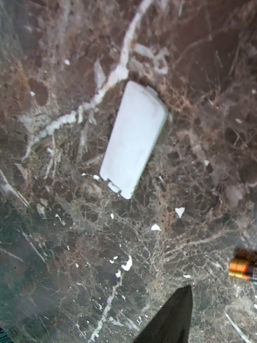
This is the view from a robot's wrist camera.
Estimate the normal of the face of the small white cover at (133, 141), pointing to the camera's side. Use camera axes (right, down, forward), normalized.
[-0.72, 0.24, -0.65]
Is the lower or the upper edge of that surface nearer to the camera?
The upper edge.
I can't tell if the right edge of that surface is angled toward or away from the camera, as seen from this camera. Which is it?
Toward.
